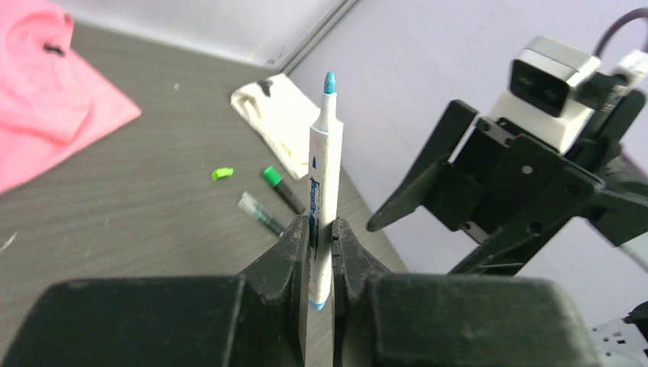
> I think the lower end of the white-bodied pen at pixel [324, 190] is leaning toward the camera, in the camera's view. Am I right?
no
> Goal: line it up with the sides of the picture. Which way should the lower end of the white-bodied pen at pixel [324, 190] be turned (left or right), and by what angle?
turn it 3° right
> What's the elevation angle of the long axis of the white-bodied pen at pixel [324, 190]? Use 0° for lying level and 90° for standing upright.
47°
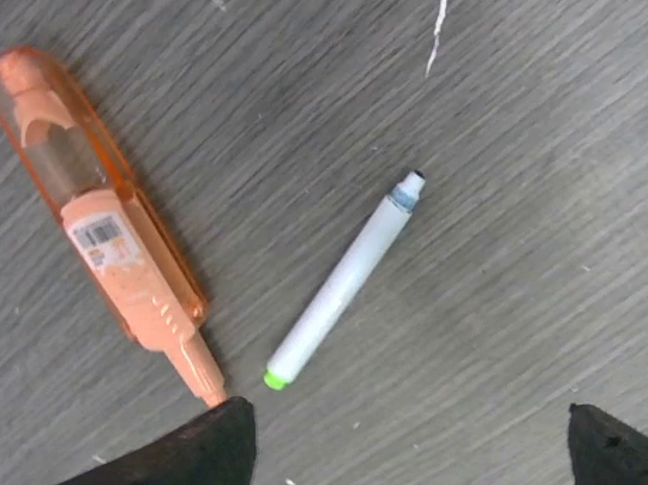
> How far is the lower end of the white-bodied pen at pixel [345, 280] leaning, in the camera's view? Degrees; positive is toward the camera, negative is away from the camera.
-23
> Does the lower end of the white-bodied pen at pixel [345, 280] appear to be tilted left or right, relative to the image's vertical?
left
